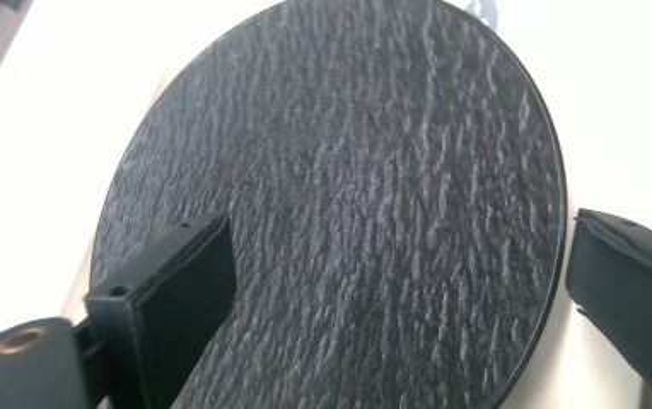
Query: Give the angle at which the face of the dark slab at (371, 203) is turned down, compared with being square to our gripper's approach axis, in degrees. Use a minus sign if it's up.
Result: -35
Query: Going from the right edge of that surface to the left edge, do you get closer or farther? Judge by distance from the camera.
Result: farther
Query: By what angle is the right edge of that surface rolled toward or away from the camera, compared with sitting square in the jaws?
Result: toward by 22 deg
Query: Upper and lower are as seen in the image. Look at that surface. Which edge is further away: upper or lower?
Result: upper
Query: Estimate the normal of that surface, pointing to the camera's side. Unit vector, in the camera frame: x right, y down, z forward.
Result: x=-0.46, y=-0.28, z=-0.84
